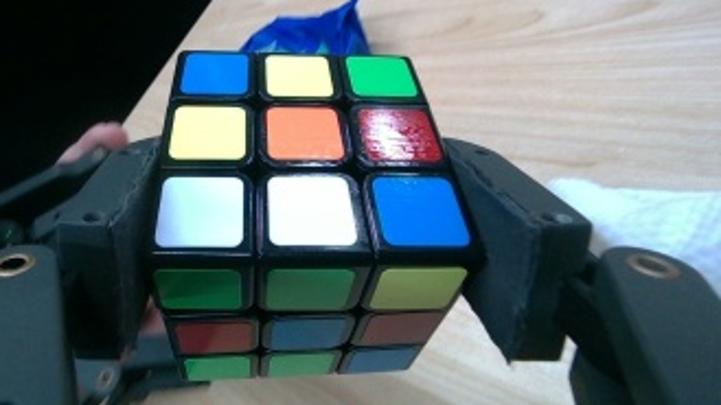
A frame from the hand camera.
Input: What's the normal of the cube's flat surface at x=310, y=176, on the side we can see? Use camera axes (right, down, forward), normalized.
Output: x=0.21, y=-0.56, z=-0.80
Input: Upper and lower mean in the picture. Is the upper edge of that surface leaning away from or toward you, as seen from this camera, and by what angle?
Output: Away by 37 deg.
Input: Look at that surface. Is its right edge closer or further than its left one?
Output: Further.
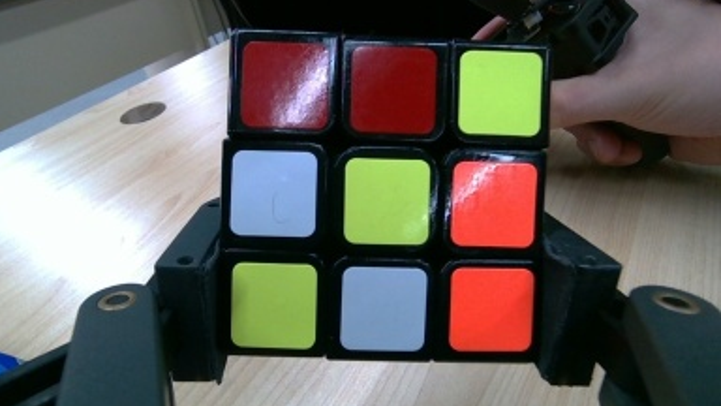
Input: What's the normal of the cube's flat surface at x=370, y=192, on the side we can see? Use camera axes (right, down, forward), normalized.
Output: x=0.09, y=0.00, z=-1.00
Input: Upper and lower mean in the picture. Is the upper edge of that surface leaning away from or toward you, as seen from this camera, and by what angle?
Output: Away by 2 deg.
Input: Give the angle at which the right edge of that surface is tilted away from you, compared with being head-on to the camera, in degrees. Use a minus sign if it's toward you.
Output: 7
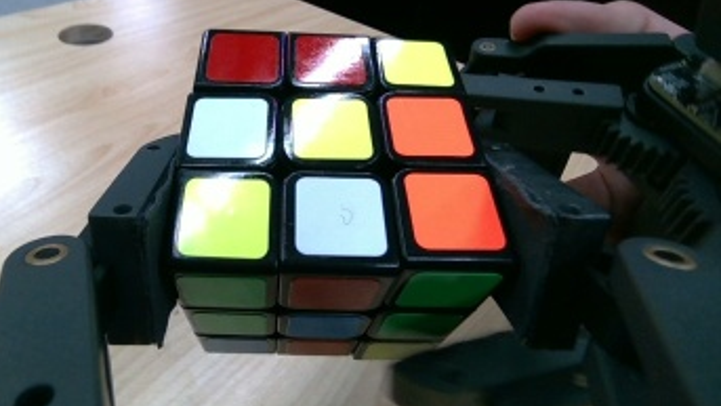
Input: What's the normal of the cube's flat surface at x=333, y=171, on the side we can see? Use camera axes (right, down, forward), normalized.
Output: x=0.17, y=-0.44, z=-0.88
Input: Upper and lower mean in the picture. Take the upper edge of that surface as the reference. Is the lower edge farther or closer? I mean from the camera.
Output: Closer.
